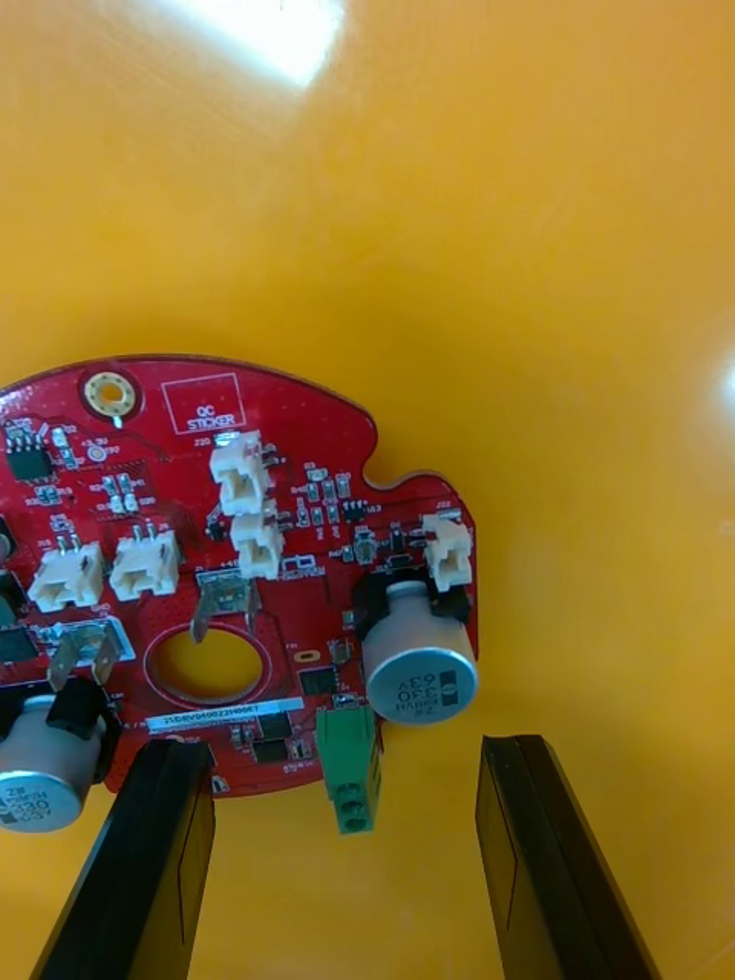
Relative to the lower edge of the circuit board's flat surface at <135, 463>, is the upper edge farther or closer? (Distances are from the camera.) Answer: closer
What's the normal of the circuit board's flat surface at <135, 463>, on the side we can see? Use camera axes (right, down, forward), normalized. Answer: x=0.10, y=0.52, z=-0.85
